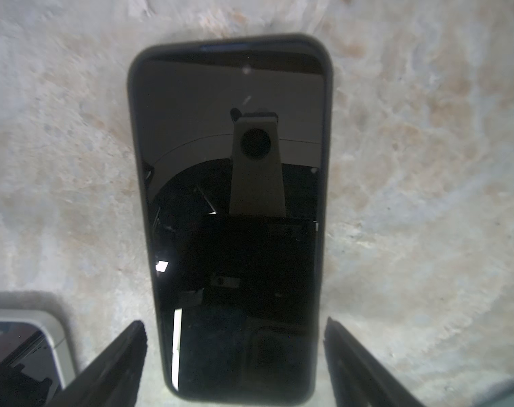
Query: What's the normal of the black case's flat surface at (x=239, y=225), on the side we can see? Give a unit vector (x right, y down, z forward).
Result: x=0.01, y=0.21, z=-0.98
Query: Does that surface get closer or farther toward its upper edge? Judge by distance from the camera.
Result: Closer
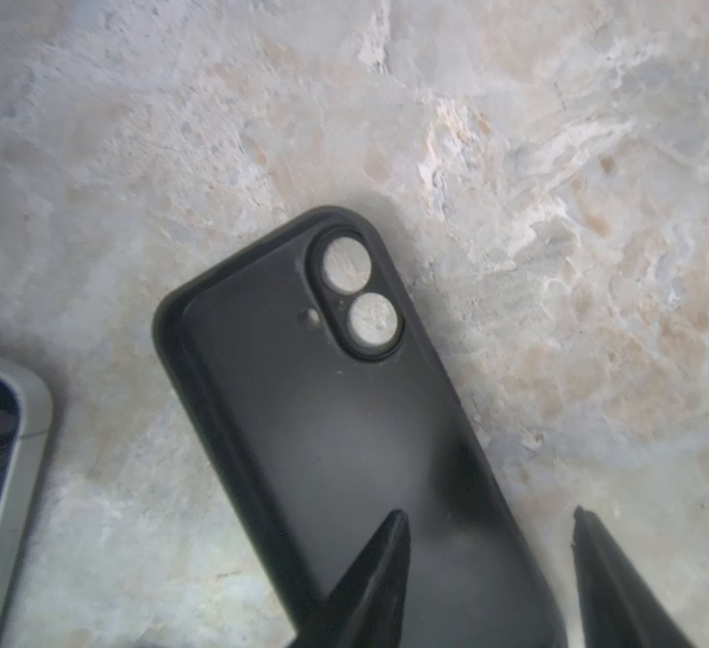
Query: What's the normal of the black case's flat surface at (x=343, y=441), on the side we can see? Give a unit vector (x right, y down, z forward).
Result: x=-0.38, y=0.07, z=-0.92
